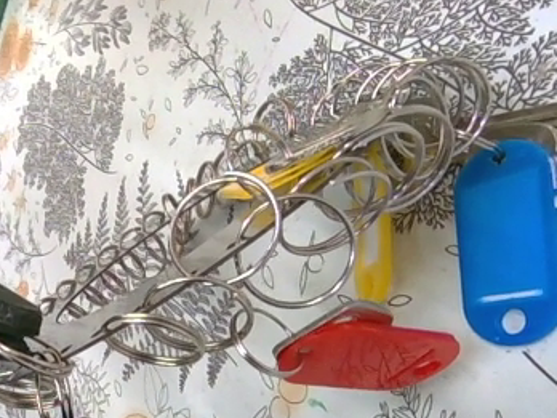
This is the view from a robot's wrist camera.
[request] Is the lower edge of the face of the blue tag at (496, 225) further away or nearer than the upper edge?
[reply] nearer
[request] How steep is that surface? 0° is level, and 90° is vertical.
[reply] 2 degrees
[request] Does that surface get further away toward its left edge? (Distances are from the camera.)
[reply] yes
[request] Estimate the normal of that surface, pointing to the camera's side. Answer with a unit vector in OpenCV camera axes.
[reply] x=-0.70, y=-0.17, z=-0.69
